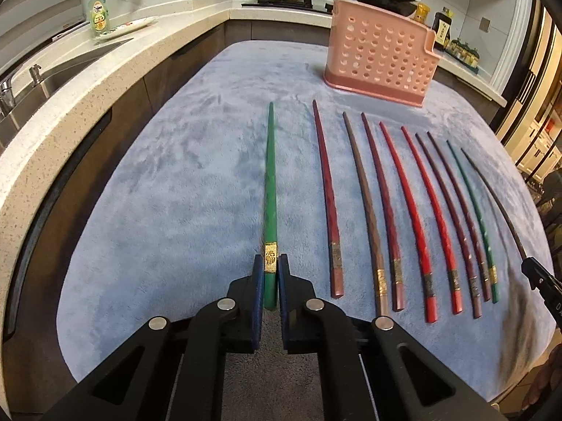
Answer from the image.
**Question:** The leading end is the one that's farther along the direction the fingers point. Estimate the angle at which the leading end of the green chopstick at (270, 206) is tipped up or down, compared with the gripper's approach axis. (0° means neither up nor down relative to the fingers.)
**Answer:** 35° up

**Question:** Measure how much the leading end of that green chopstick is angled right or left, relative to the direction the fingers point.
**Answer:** 0°

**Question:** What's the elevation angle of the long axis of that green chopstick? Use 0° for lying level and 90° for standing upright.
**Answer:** 5°

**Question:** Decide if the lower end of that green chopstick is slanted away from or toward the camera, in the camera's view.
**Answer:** Toward

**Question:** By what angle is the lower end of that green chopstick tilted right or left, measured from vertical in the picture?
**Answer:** 0°

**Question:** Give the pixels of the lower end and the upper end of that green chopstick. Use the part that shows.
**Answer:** (270, 309) and (270, 102)

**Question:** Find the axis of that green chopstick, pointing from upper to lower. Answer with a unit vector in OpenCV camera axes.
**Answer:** [0.03, 0.79, -0.61]

